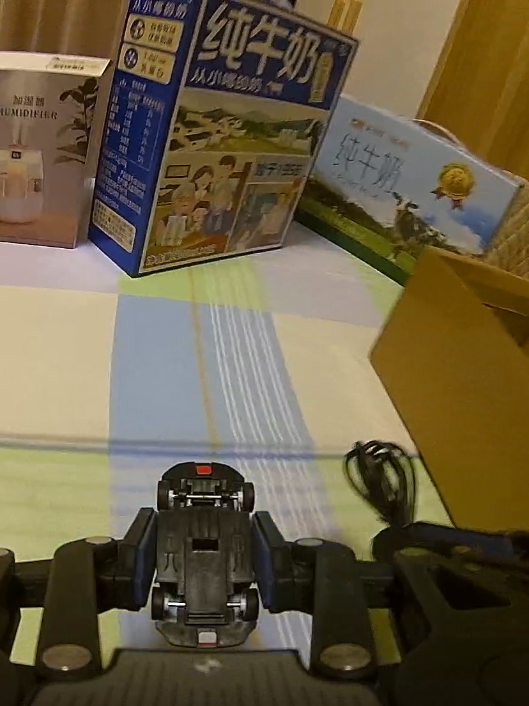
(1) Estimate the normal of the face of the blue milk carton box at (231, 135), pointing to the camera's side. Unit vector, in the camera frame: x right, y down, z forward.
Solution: x=0.68, y=0.60, z=-0.41
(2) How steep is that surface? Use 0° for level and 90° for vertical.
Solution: 89 degrees
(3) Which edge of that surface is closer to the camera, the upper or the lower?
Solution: upper
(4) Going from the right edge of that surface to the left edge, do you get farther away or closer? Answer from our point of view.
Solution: closer
